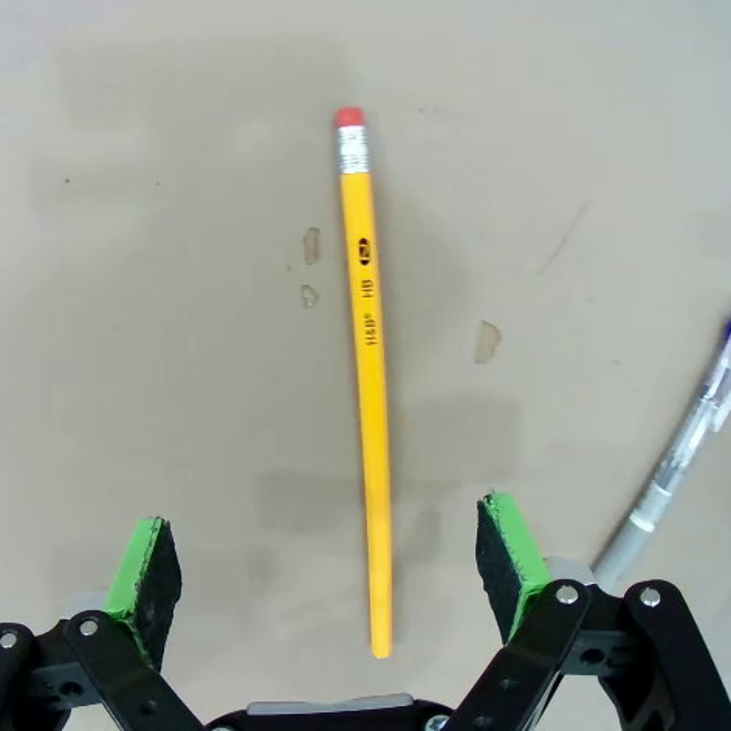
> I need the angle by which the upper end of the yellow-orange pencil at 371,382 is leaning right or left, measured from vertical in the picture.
4° left
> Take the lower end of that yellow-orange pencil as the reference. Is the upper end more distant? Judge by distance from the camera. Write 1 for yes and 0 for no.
0
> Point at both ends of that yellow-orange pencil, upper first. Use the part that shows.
349,107 and 383,657
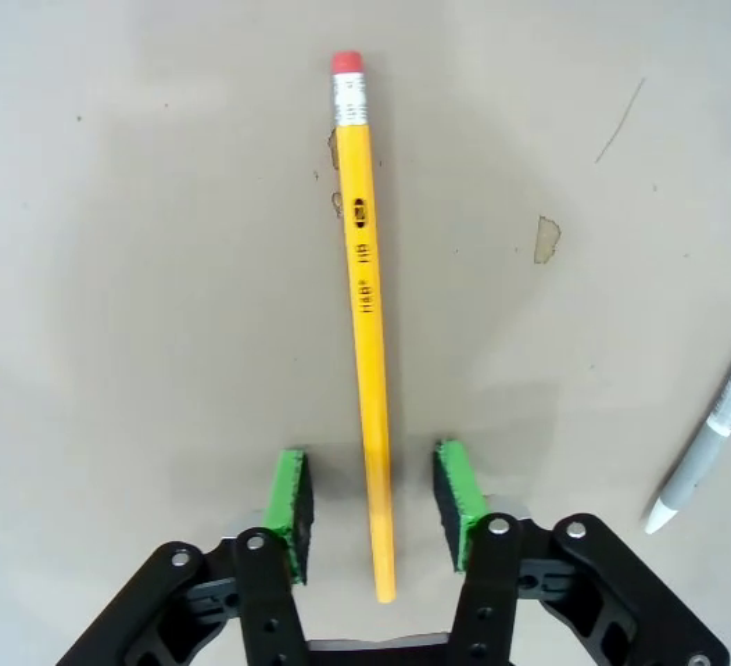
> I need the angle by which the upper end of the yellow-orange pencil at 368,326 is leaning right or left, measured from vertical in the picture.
4° left
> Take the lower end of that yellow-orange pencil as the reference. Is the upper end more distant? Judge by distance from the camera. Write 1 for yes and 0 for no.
0
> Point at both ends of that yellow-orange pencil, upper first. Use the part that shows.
347,51 and 385,601
